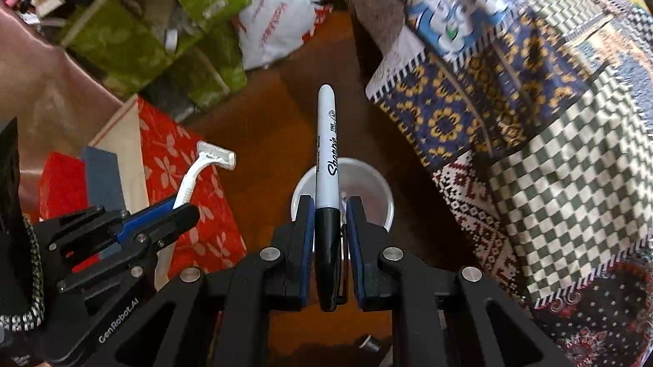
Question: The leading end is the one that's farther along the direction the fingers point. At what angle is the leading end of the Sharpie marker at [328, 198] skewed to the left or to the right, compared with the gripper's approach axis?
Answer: 1 degree left

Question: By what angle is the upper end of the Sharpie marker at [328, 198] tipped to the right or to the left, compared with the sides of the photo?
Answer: 1 degree left

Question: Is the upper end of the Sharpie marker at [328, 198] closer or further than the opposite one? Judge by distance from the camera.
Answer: further

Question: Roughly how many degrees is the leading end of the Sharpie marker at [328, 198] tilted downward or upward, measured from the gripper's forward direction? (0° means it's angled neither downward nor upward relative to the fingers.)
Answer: 35 degrees up

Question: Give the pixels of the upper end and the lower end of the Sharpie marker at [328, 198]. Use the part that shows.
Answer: [325, 84] and [329, 311]

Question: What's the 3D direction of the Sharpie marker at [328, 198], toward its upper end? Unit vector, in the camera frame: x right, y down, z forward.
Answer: (-0.01, -0.86, 0.50)

